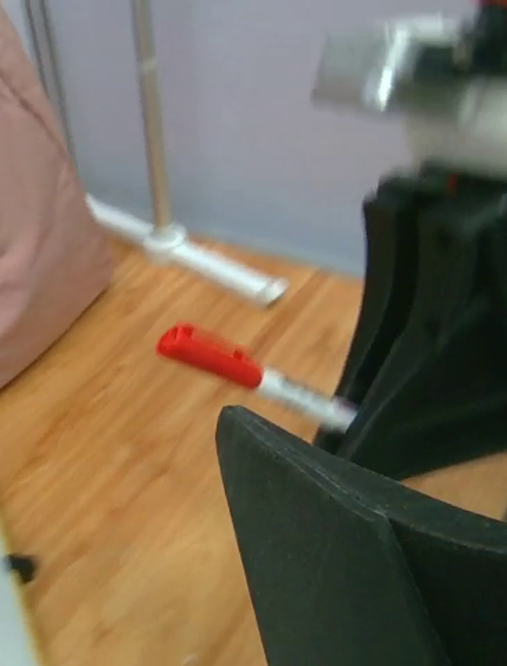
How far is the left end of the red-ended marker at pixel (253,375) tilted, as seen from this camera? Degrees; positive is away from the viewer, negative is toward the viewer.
-36
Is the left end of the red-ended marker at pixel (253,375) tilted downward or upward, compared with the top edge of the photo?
upward
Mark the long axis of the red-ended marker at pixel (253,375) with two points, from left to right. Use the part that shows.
(162,333) and (353,421)
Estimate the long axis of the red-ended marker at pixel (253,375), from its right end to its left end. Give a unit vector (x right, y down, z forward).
x=-0.75, y=-0.38, z=-0.54
